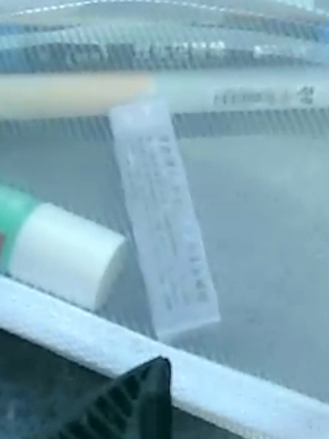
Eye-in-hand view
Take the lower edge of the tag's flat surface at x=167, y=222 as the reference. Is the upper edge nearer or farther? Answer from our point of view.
farther
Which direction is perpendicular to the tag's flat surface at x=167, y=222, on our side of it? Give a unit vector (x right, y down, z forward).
[-0.02, -0.32, -0.95]
